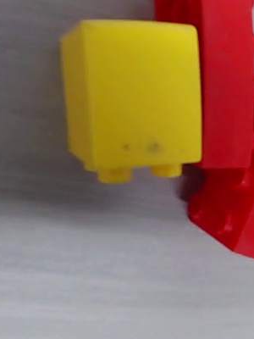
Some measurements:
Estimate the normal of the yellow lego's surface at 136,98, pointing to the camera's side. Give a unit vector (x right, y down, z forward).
(0.35, 0.20, -0.91)
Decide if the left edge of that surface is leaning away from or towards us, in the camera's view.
towards us
